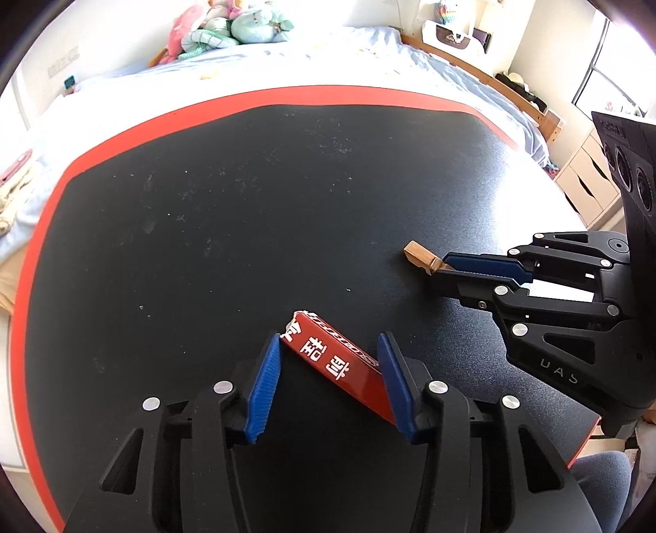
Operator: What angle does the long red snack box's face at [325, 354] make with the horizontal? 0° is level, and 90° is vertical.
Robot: 10°
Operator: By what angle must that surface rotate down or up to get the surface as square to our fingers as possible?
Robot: turn it 37° down
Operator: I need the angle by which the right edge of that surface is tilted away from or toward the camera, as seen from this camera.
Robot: 4° toward the camera
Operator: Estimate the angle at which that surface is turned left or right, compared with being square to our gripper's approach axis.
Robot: 4° left
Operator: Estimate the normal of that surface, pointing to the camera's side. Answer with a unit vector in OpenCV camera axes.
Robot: x=-0.05, y=-0.42, z=-0.91
